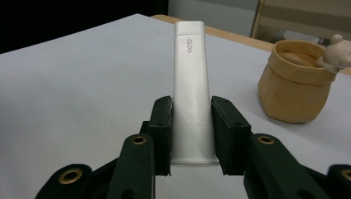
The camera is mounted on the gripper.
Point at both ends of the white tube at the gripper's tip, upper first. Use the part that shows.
(189, 21) and (192, 165)
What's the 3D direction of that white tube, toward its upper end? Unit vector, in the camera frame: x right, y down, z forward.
[0.02, -0.92, 0.38]
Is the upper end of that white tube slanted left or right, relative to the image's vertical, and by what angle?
left by 1°
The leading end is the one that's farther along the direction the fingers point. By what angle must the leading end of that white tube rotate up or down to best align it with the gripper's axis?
turn it down by 50°
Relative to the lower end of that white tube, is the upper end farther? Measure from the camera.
yes
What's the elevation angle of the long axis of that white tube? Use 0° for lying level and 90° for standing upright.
27°
